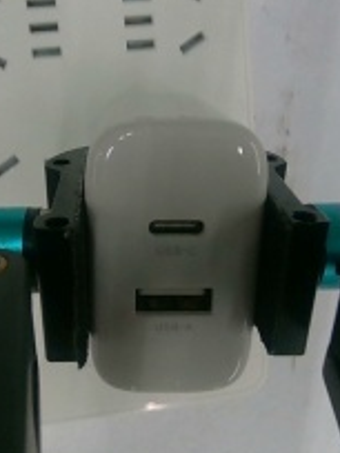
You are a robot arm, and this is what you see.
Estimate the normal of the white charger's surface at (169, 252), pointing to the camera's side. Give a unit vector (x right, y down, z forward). x=0.08, y=0.29, z=-0.95
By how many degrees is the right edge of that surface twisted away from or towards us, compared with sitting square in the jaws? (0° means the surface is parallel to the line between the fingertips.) towards us by 1 degree
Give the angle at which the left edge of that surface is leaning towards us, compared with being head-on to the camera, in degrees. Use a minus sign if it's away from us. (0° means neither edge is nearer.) 5
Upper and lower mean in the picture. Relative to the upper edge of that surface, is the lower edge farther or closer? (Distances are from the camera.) farther
